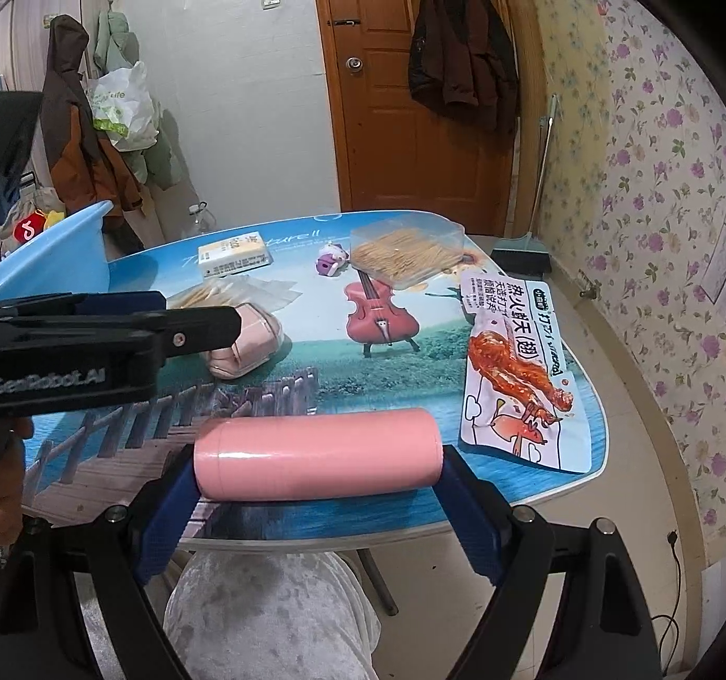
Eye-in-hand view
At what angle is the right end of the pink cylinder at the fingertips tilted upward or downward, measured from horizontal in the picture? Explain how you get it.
Ends: right (441, 444); left (194, 464)
Result: 5° upward.

